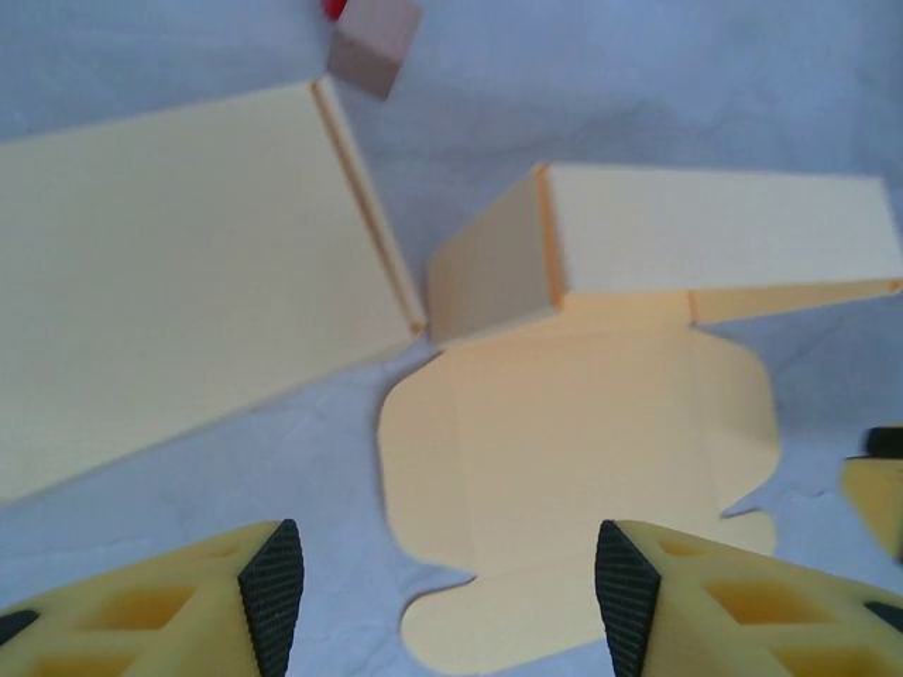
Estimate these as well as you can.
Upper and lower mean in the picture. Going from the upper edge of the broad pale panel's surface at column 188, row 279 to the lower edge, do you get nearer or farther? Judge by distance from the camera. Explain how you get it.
Normal (right, down, forward): (0.35, -0.14, -0.93)
Result: Nearer.

